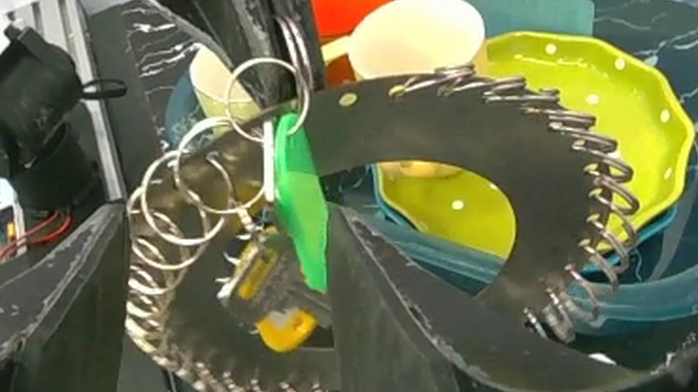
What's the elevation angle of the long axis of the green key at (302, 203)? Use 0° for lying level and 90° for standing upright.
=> 52 degrees.
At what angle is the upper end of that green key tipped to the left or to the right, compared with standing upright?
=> 6 degrees right.
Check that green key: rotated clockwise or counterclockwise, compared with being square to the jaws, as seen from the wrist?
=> CCW.
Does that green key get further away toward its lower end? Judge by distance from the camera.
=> Yes.
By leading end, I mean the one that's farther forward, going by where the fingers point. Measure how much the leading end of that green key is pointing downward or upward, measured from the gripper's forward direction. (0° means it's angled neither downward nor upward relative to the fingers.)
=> 47 degrees up.
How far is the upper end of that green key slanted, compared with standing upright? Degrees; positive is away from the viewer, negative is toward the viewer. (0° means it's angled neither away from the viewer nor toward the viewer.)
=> 37
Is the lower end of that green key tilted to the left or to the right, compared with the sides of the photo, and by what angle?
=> 13 degrees right.
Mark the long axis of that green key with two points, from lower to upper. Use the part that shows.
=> (322, 293) and (282, 115)
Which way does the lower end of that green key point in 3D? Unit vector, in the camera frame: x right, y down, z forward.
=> [0.20, 0.95, 0.24]
